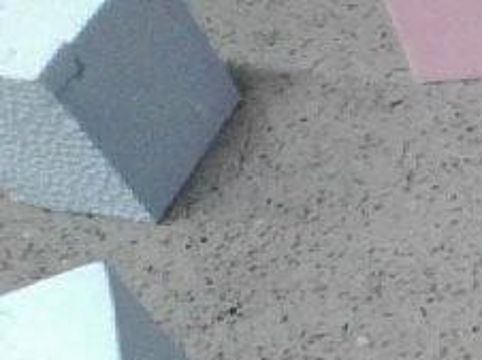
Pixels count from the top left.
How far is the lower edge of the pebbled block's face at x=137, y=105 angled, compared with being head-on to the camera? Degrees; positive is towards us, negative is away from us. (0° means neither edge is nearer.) -4
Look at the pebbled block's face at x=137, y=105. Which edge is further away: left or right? right
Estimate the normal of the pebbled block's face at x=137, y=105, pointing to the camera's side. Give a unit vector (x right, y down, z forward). (0.78, 0.08, -0.62)
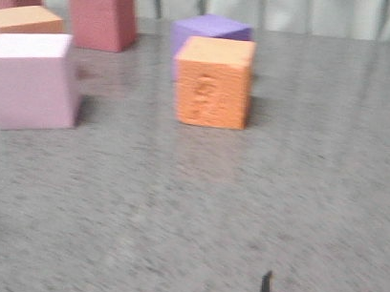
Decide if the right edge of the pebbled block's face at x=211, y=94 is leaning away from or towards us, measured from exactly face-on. towards
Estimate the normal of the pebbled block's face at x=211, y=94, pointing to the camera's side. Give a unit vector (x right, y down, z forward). (-0.22, 0.49, -0.84)
